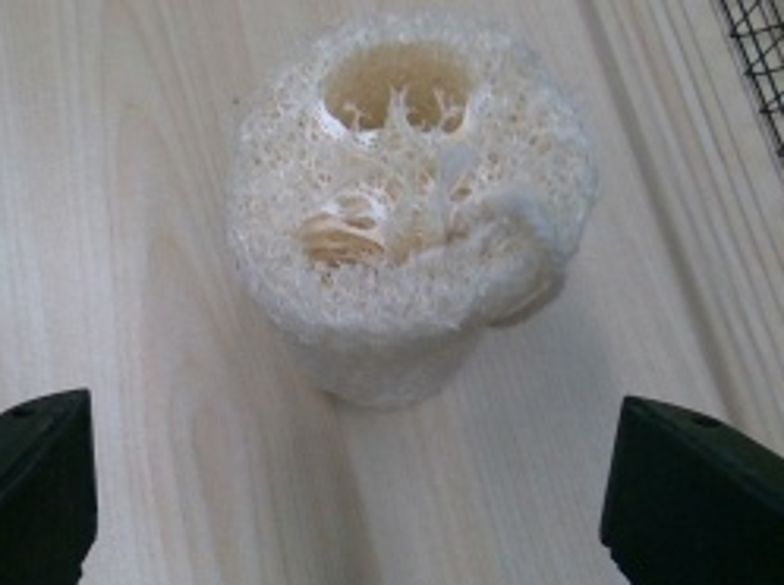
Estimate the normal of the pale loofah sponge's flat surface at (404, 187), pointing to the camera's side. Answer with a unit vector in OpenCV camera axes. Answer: [-0.10, -0.37, -0.92]
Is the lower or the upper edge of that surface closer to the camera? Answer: Lower.
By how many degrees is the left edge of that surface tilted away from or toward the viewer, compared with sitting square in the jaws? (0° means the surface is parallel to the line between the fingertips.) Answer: Away by 14°.
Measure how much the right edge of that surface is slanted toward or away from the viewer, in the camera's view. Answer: Toward by 6°.
